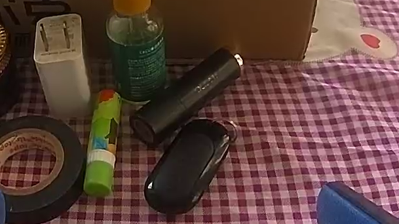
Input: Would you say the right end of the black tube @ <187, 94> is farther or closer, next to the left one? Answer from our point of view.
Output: farther
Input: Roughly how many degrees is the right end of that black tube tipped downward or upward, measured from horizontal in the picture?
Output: upward by 39 degrees
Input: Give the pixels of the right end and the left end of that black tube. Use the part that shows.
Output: <237, 53> and <136, 135>
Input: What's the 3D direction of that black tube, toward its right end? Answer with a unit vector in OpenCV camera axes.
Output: (0.67, -0.56, 0.49)
